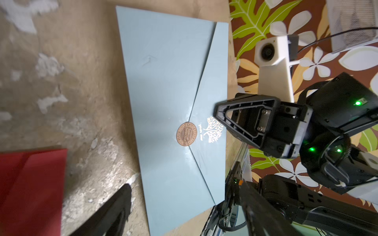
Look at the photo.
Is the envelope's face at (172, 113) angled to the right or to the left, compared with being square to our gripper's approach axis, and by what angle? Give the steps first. Normal (right, down, forward): (0.47, 0.21, -0.86)
Fingers: (-0.01, -0.46, 0.89)
Result: 28° right
